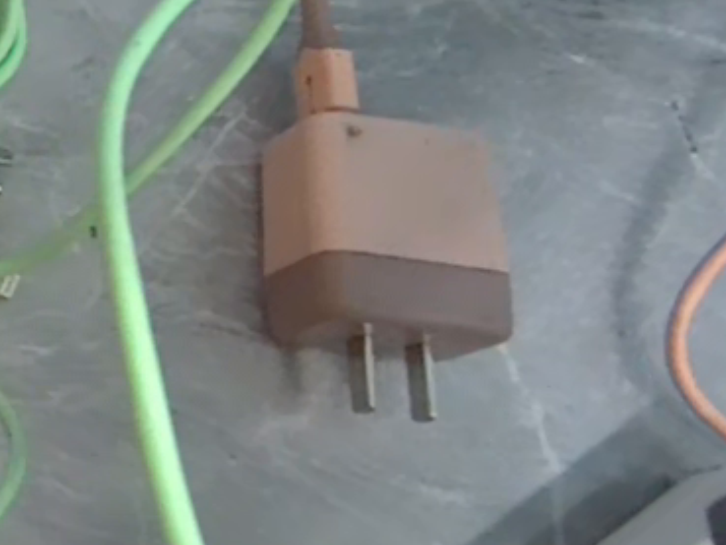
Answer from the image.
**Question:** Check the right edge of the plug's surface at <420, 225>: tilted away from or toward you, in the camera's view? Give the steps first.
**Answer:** Normal (right, down, forward): [0.54, -0.28, -0.80]
Result: Away

